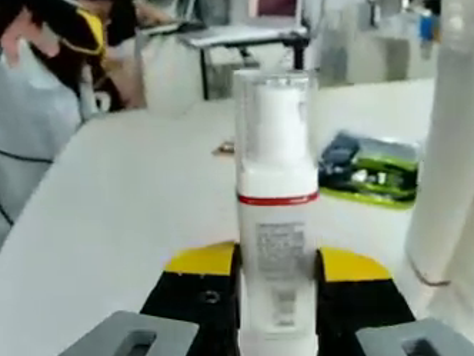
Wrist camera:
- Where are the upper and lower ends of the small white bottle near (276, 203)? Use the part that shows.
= (274, 69) and (280, 335)
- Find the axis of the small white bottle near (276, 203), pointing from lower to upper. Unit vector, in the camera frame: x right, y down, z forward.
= x=-0.05, y=-0.94, z=-0.34
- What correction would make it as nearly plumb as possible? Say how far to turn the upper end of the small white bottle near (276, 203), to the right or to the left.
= 0°
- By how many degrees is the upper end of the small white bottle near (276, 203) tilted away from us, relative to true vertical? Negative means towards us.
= 10
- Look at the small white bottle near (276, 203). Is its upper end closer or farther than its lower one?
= closer
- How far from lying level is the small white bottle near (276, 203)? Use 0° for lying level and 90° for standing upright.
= 80°
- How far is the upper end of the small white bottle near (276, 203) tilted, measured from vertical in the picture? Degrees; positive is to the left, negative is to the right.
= 1
